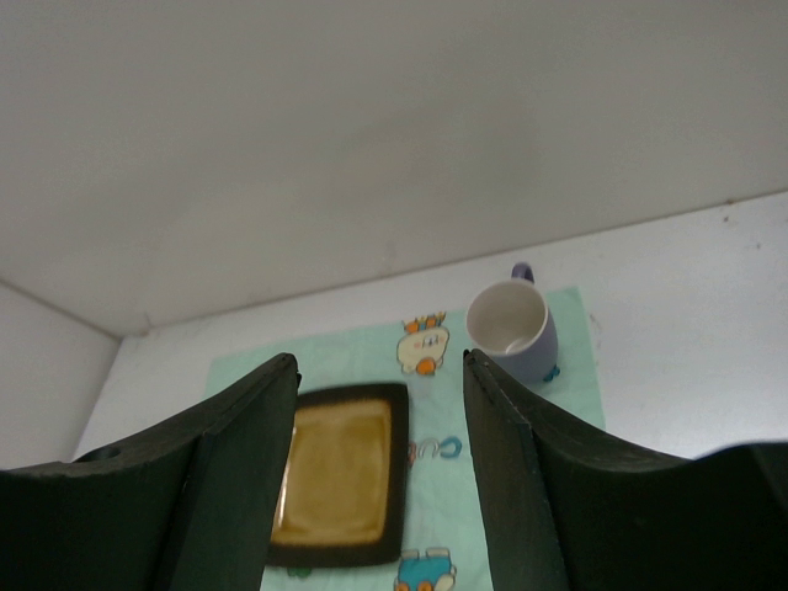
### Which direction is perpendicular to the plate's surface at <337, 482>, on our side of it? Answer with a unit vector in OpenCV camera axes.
(-0.44, -0.52, -0.73)

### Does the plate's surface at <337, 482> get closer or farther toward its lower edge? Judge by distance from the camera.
closer

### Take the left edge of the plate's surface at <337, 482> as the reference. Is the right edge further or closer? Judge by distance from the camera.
closer

